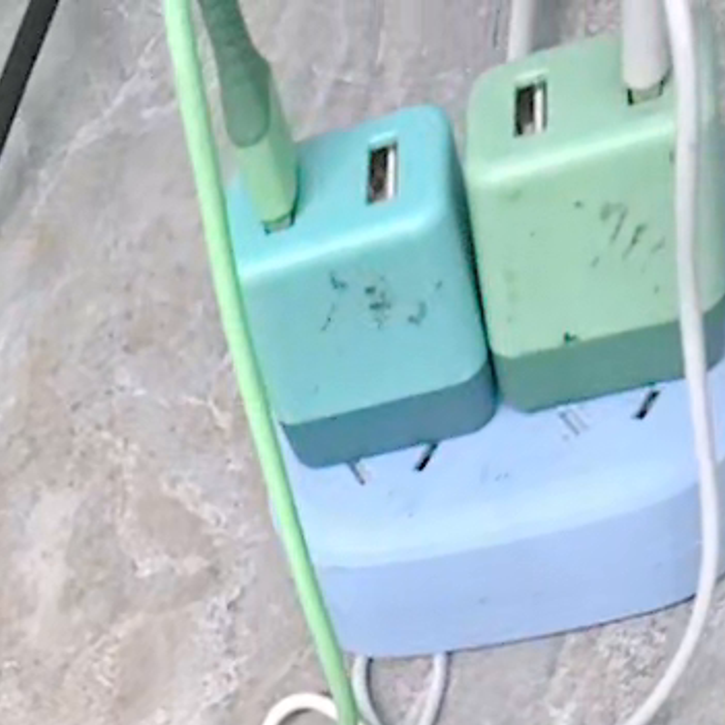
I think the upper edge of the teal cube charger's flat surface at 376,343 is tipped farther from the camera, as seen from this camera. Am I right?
nope
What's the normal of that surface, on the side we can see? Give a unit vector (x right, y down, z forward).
(-0.02, 0.66, -0.75)
